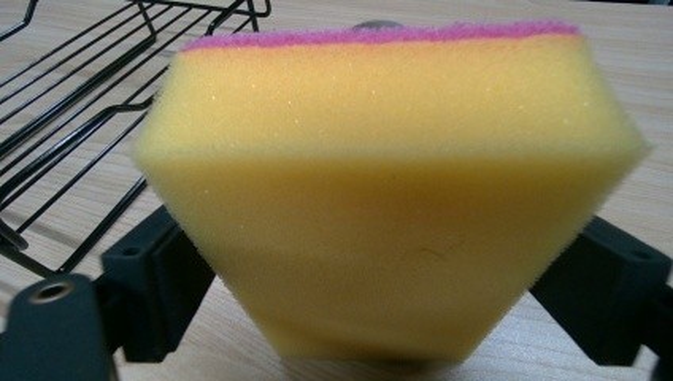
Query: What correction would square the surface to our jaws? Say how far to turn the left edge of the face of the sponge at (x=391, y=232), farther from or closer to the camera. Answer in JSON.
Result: {"turn": "closer", "degrees": 3}
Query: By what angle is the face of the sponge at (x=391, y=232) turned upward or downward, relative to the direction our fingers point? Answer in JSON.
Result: {"direction": "down", "degrees": 33}
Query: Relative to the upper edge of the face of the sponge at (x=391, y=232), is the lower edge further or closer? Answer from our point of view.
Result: Further.
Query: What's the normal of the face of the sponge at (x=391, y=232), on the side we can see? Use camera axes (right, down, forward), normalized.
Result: x=-0.05, y=0.77, z=-0.63
